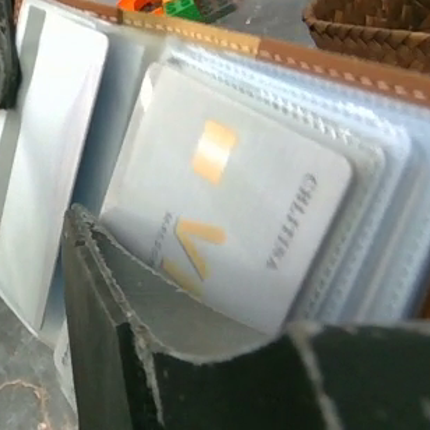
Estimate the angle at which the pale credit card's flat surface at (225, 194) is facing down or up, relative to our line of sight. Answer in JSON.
{"direction": "up", "degrees": 1}
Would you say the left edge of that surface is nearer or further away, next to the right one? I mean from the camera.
Further away
